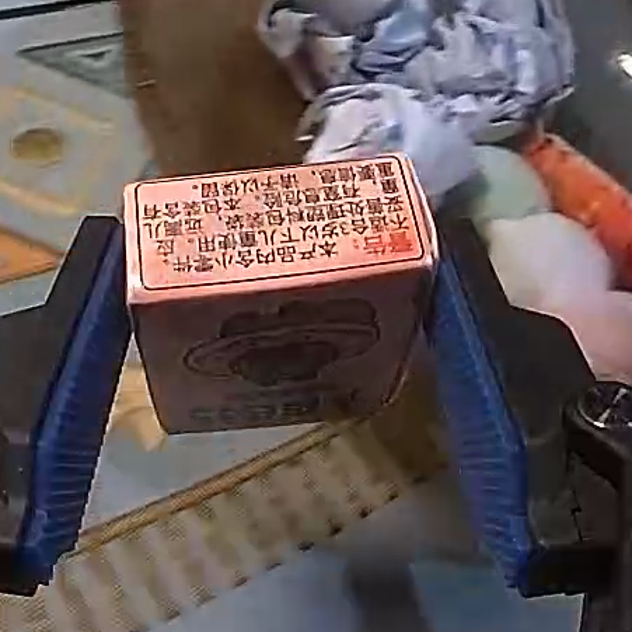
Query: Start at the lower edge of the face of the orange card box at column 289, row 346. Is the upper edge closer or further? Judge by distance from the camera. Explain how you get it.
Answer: Normal (right, down, forward): x=0.17, y=0.84, z=-0.51
Result: closer
